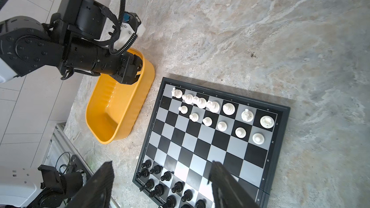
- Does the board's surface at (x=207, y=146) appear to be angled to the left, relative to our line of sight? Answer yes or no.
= yes
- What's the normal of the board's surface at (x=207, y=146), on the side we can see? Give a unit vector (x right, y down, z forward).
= (-0.42, -0.13, -0.90)
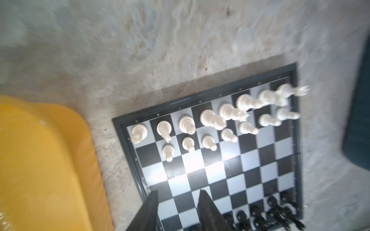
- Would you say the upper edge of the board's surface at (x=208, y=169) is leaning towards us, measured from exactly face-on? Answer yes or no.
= yes
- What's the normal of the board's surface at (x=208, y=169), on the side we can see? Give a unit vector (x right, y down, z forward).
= (0.18, 0.15, -0.97)
